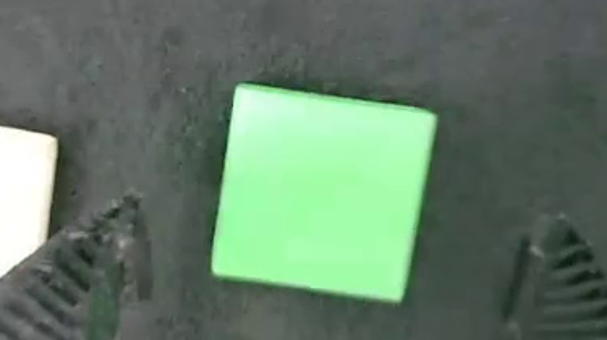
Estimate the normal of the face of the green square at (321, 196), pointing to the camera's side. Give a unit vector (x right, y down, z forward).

x=0.10, y=0.19, z=-0.98

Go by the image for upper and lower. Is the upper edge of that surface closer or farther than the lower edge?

closer

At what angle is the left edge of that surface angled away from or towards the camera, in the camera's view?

towards by 7 deg

